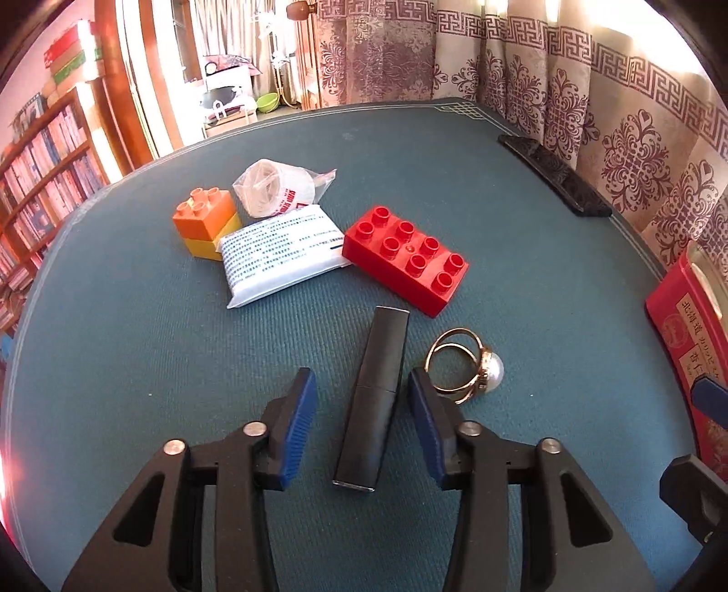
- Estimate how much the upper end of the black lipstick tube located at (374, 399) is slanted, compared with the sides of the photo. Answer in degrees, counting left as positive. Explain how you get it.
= Ends: upper (393, 308); lower (352, 489)
Result: -13
